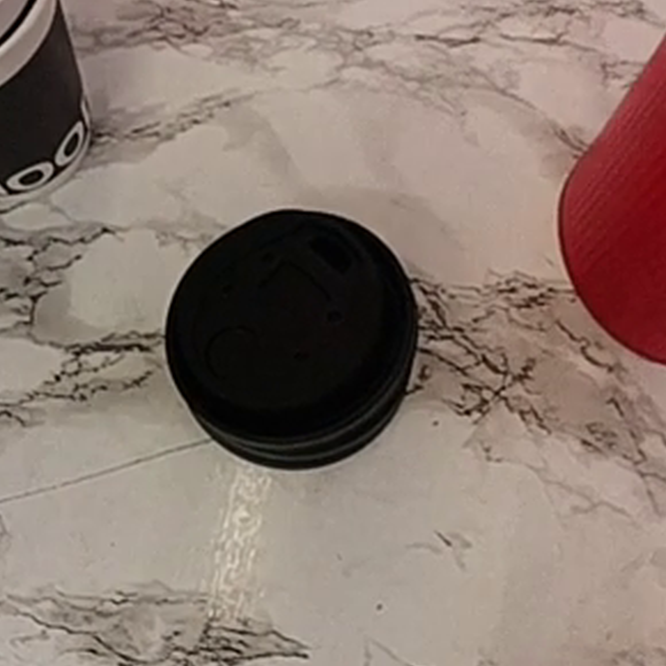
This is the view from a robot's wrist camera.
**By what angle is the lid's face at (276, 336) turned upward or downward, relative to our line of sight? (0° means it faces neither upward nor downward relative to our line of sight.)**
Up by 21°.

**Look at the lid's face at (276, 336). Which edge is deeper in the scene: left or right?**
Left.

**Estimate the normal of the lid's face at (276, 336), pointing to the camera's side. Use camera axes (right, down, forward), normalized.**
[-0.19, -0.35, -0.92]

